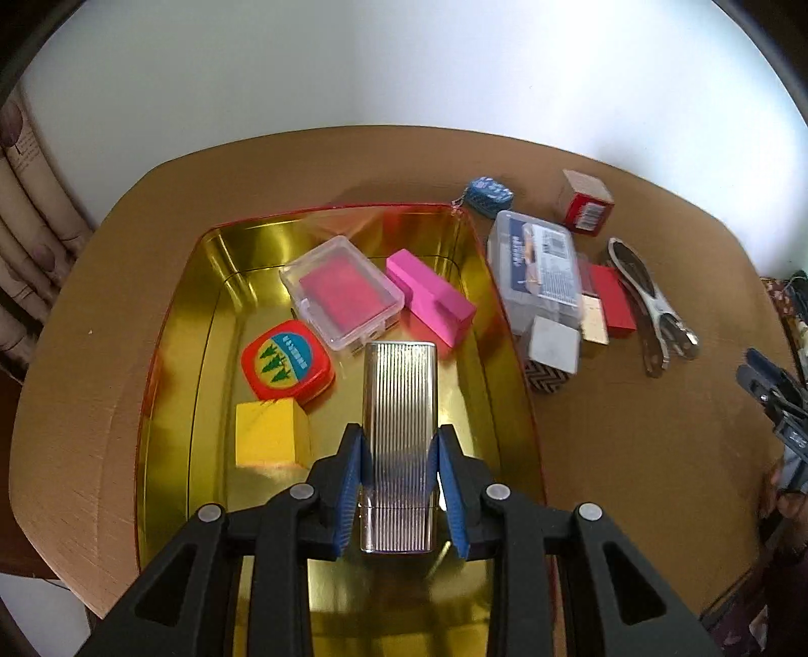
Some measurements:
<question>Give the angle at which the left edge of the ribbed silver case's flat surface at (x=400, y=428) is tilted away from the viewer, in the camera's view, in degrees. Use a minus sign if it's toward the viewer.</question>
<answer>-2</answer>
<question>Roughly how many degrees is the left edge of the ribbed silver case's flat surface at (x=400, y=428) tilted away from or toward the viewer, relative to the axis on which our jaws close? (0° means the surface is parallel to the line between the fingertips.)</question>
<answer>toward by 1°</answer>
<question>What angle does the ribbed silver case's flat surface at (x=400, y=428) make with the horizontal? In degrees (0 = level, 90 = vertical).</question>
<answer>14°</answer>
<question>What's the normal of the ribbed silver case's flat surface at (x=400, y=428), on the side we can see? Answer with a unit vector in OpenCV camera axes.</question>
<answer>[0.05, -0.28, -0.96]</answer>
